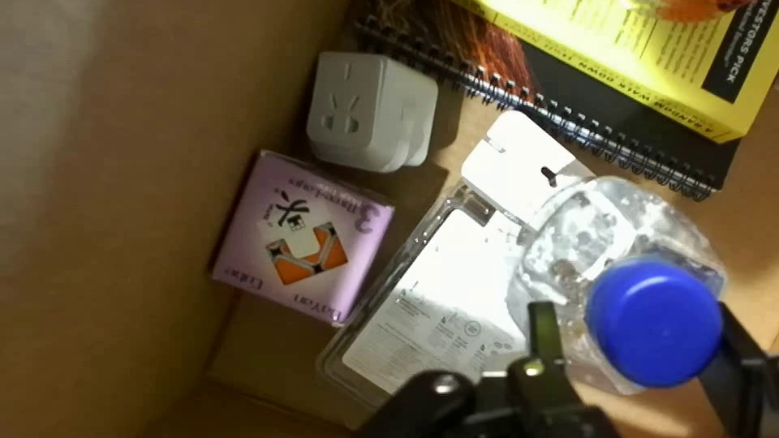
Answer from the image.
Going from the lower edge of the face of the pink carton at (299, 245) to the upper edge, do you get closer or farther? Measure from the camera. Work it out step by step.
Normal (right, down, forward): x=-0.05, y=0.12, z=-0.99
Result: Closer.
